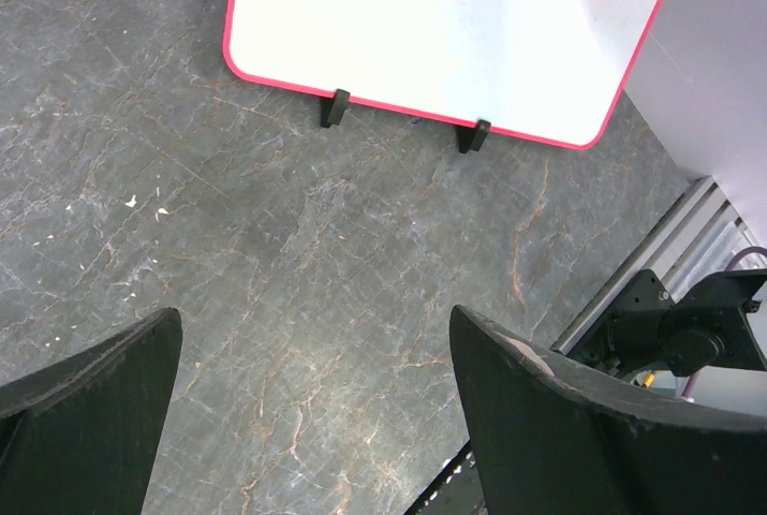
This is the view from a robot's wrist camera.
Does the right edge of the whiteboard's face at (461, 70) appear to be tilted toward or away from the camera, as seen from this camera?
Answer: away
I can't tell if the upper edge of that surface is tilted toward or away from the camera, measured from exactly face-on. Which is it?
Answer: toward
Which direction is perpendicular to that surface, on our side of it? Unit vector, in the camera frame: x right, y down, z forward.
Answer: (0.37, 0.46, -0.81)
